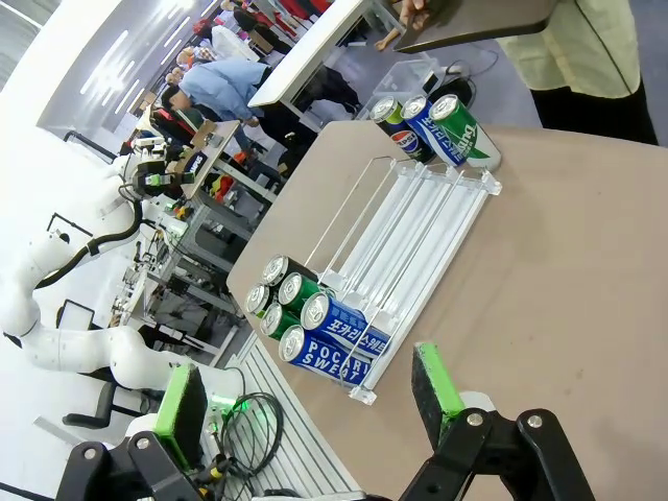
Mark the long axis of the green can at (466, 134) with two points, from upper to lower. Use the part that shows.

(437, 99) and (494, 170)

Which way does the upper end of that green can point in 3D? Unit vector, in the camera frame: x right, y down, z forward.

x=-0.71, y=-0.58, z=-0.40

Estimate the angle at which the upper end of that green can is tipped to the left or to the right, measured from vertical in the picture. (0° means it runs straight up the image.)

39 degrees to the left

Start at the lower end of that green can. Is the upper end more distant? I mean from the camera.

no

